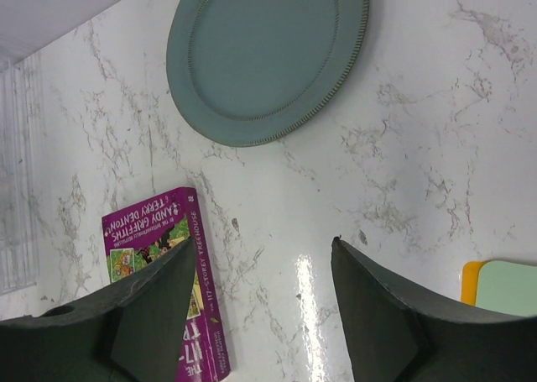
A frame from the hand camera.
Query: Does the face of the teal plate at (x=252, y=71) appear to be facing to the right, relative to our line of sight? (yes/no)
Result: No.
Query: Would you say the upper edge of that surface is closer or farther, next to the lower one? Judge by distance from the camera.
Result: Farther.
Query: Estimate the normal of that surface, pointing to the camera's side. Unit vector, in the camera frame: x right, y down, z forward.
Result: x=-0.44, y=-0.16, z=-0.89
